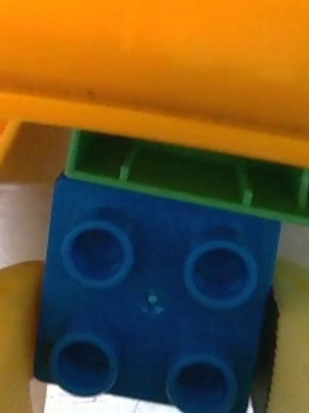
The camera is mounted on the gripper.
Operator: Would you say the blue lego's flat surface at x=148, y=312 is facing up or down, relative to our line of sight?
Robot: down
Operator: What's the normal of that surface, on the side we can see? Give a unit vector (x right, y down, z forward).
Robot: (-0.05, 0.29, -0.95)
